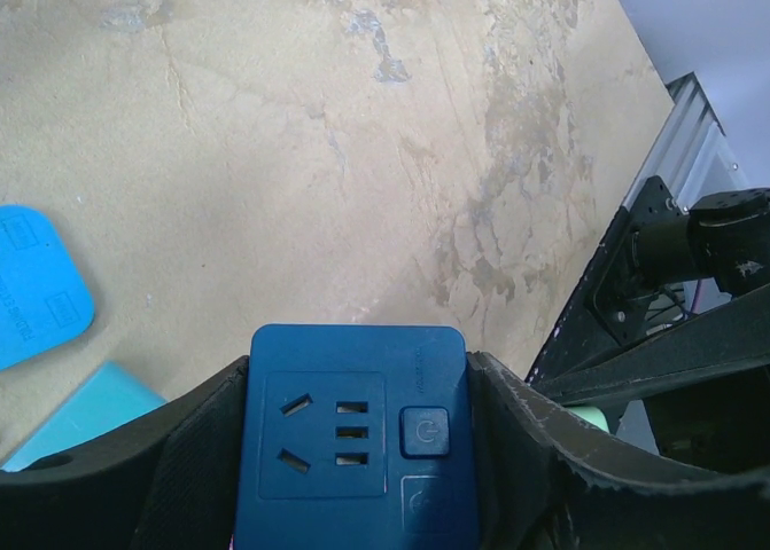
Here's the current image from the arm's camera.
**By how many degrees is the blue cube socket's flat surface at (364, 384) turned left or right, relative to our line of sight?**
Right by 4 degrees

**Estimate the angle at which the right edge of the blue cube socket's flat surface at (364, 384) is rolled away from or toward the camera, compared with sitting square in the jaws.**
Away by 6 degrees

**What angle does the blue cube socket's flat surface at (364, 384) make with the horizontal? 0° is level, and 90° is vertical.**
31 degrees

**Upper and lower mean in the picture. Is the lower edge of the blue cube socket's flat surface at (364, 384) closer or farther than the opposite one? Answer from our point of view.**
Closer

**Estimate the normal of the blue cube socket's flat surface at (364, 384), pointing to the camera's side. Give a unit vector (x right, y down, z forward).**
(0.10, -0.46, -0.88)

